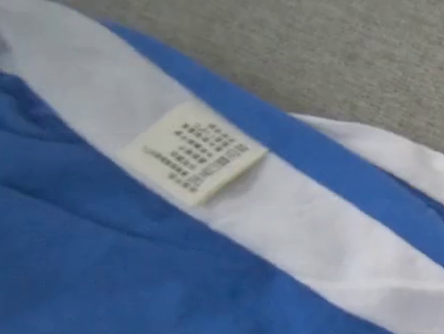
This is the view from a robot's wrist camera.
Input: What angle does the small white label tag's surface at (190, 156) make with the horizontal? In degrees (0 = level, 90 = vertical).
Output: 17 deg.
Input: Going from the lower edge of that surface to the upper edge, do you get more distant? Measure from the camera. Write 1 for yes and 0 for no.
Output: 1
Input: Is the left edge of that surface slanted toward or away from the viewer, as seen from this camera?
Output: Away from the viewer.
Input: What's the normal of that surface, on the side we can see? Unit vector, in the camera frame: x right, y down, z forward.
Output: x=-0.36, y=-0.59, z=-0.72
